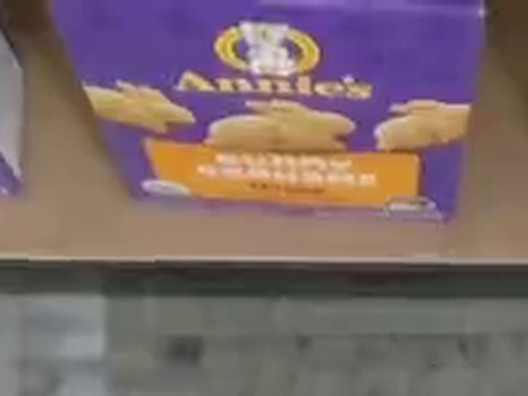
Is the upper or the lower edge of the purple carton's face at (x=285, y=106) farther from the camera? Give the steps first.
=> Normal (right, down, forward): [-0.06, 0.95, -0.32]
Result: lower
